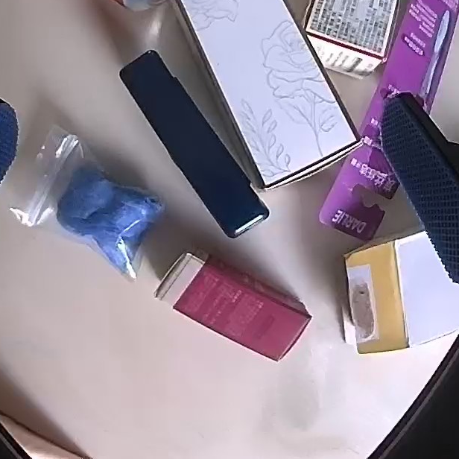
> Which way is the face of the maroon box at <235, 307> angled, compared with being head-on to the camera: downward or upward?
downward
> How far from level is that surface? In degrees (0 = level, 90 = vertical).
0 degrees
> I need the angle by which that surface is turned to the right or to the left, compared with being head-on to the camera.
to the right by 1 degree
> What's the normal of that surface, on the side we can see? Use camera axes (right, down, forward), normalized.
(0.00, 0.09, -1.00)
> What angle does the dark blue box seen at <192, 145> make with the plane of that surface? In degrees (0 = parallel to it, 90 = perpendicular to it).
1 degree
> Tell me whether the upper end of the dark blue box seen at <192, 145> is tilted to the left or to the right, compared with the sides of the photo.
to the left
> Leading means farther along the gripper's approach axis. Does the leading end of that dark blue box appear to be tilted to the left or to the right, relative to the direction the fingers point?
to the left
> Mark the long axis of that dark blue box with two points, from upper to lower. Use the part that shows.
<134, 59> and <253, 228>
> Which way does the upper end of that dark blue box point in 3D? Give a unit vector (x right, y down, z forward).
(-0.58, -0.81, -0.06)
